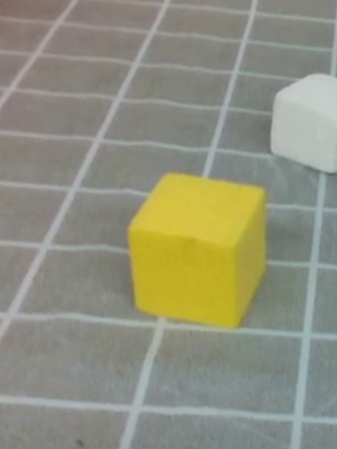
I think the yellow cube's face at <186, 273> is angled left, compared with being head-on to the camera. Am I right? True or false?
true
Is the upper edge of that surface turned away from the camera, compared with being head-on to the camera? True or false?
false
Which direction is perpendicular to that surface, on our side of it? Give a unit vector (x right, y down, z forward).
(-0.34, 0.55, -0.76)
